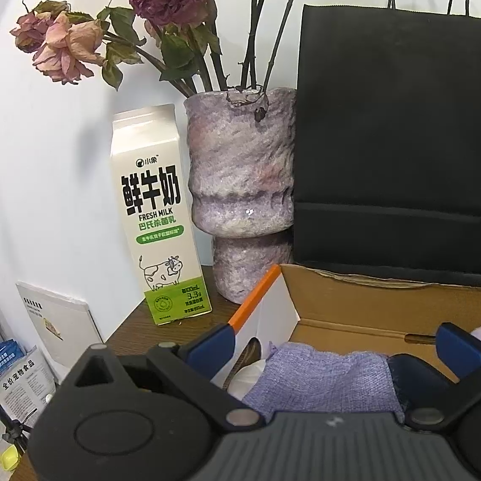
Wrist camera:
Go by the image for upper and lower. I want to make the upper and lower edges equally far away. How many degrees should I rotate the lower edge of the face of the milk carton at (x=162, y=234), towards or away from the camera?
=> Turn it 19 degrees towards the camera.
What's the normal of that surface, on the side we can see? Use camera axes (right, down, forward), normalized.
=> x=0.25, y=0.35, z=-0.91
